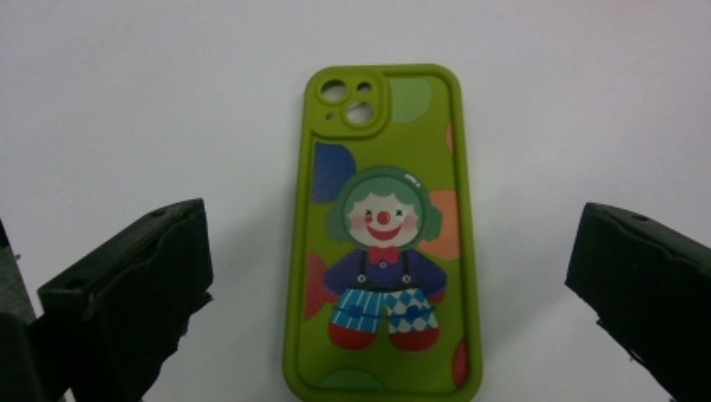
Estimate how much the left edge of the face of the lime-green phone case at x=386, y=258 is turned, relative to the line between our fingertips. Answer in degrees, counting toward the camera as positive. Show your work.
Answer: Normal (right, down, forward): x=-0.06, y=-0.32, z=-0.95
Line between the fingertips: x=1.00, y=0.00, z=0.00
Result: -4
